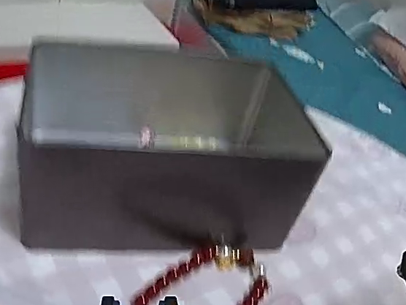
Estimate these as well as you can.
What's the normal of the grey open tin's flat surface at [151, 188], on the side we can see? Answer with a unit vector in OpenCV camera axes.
(0.22, 0.64, -0.74)

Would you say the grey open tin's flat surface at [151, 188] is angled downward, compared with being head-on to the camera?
Yes.

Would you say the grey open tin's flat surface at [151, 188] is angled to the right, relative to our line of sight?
Yes.

